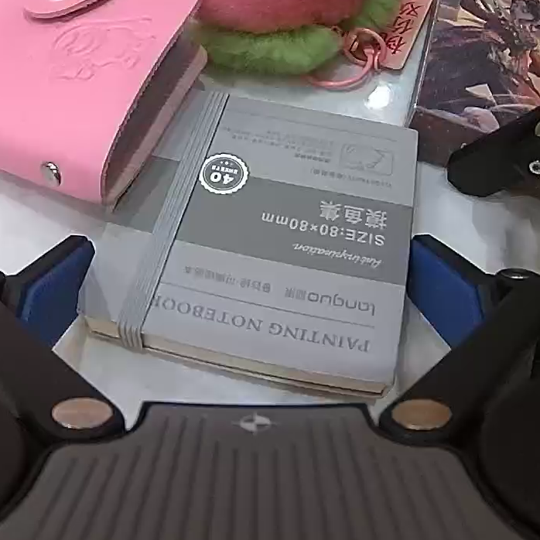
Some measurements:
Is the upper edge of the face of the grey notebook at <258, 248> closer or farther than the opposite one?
Farther.
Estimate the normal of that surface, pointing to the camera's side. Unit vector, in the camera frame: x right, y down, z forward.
x=0.03, y=-0.38, z=-0.93
